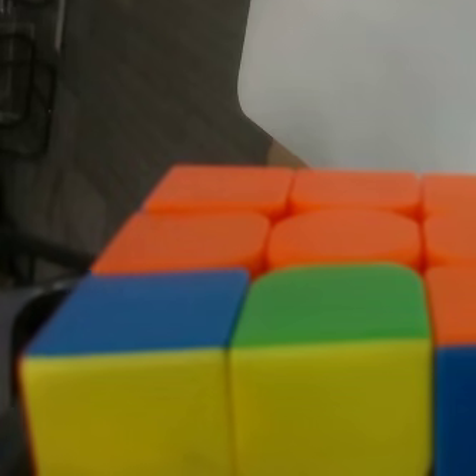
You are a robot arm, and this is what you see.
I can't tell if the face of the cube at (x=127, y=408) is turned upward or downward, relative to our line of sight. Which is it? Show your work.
Normal (right, down, forward): (-0.12, 0.37, -0.92)
Result: Down
